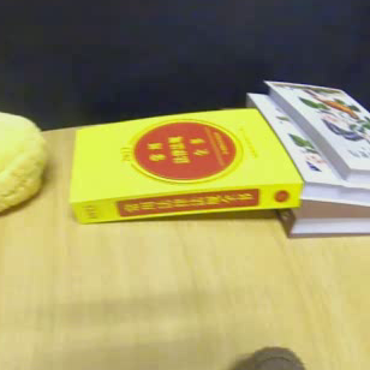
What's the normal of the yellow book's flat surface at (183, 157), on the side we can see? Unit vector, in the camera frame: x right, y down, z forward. x=-0.08, y=-0.76, z=-0.65
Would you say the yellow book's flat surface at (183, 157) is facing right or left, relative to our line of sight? left
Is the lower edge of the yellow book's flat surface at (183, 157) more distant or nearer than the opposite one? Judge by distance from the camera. nearer
